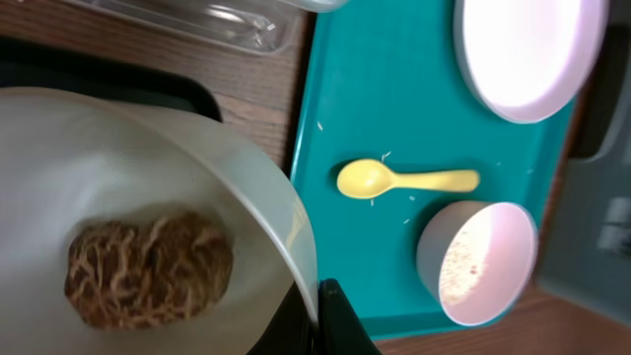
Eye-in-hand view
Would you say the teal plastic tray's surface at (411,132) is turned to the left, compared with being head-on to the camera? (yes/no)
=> no
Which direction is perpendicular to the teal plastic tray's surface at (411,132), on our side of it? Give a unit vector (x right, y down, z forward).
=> x=0.38, y=0.19, z=-0.90
